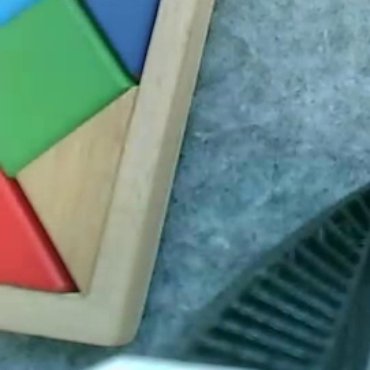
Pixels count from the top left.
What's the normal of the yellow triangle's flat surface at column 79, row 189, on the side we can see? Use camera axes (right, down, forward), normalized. x=-0.41, y=-0.07, z=-0.91
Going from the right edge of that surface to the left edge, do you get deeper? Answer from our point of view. yes
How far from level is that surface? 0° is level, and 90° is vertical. 3 degrees
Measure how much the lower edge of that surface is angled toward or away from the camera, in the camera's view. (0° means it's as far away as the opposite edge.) toward the camera by 5 degrees
